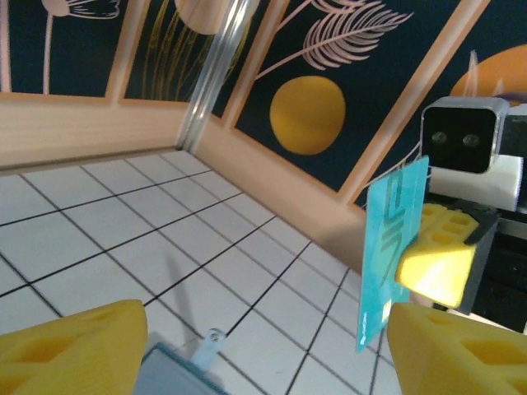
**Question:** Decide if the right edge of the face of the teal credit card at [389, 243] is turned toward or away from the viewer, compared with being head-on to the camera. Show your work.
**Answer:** Normal (right, down, forward): x=0.68, y=0.23, z=-0.70
Result: Away from the viewer

